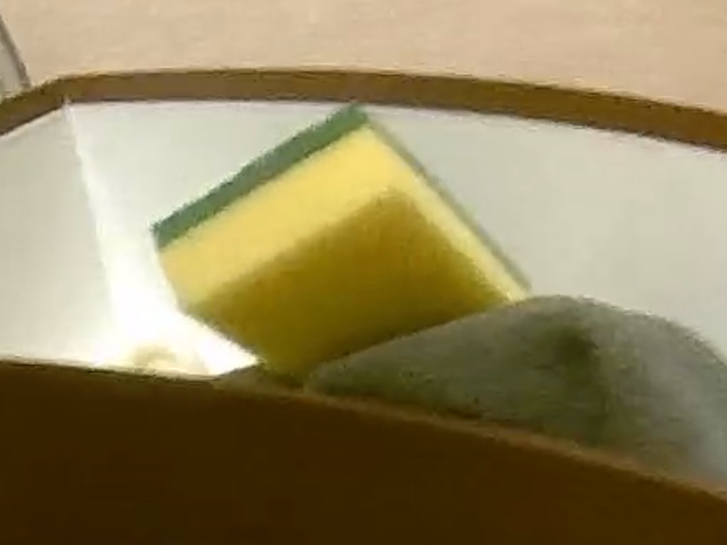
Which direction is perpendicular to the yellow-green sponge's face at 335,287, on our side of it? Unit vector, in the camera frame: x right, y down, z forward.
(0.26, 0.67, -0.70)
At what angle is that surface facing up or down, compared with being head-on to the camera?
down by 44°
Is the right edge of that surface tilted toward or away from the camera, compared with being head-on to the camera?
away from the camera
